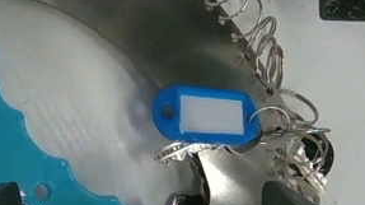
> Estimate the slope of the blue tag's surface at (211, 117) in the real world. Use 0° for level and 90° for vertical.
10°
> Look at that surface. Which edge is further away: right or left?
Right
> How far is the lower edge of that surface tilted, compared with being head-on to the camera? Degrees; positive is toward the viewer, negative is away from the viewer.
13
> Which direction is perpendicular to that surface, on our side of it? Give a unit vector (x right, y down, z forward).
(0.50, -0.22, -0.84)
